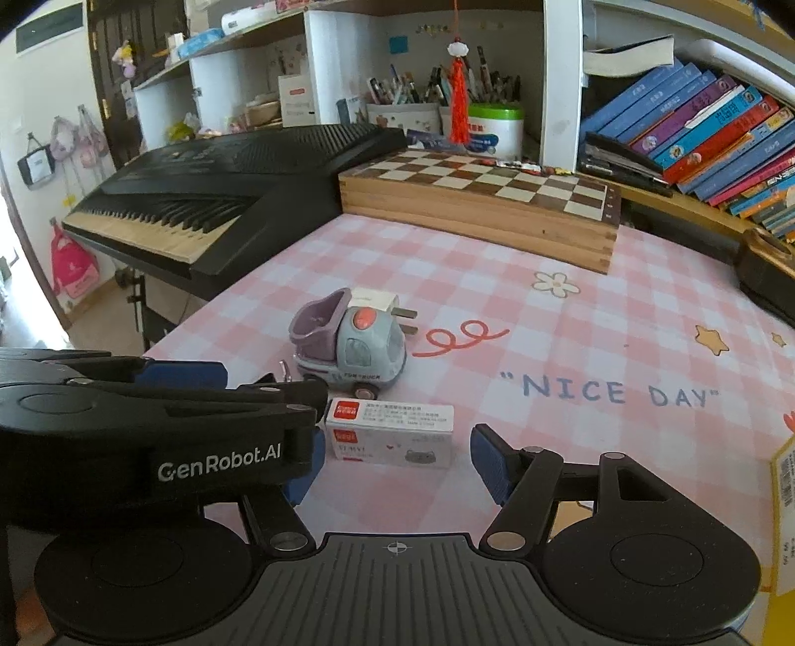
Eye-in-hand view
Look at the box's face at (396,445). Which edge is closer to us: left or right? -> right
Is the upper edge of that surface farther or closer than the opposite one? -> closer
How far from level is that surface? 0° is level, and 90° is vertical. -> 89 degrees
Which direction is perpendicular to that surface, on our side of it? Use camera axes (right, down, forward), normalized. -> [-0.13, 0.64, -0.76]
